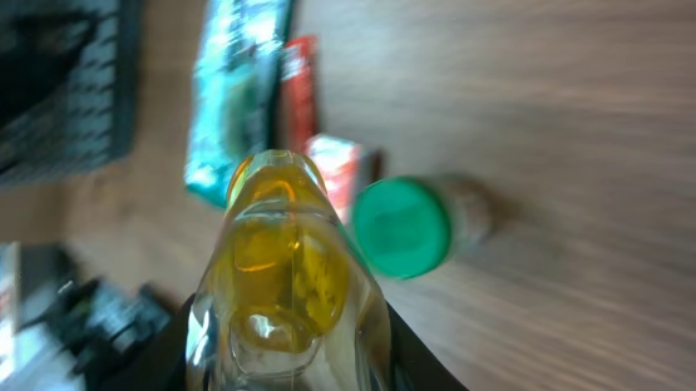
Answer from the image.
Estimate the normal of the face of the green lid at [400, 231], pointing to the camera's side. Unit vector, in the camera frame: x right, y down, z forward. x=-0.57, y=0.12, z=-0.81
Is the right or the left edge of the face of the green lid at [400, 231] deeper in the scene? Left
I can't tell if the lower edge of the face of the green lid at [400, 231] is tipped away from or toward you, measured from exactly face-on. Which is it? Away
